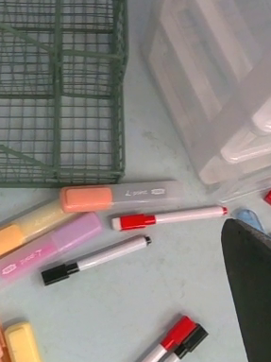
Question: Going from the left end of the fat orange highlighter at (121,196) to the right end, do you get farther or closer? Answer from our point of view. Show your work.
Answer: Ends: right (182,190); left (60,201)
Axis, left to right (right, down, forward): (0.91, -0.07, 0.42)
Result: farther

